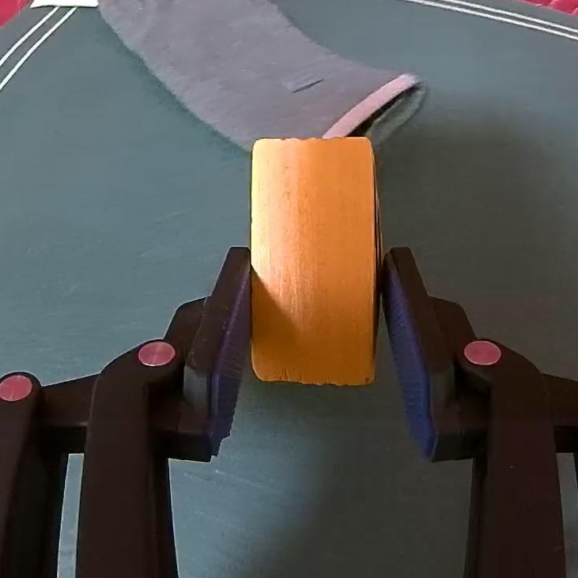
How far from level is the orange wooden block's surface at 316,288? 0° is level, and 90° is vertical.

37 deg.

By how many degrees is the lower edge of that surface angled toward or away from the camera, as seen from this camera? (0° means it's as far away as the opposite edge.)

Away from the camera by 8 deg.

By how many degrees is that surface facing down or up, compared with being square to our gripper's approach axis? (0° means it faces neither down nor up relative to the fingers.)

Up by 26 deg.

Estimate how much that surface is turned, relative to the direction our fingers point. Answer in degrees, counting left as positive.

8

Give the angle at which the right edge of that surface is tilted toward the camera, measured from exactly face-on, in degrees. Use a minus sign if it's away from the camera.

7

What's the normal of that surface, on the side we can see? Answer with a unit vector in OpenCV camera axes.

x=-0.18, y=0.14, z=-0.98

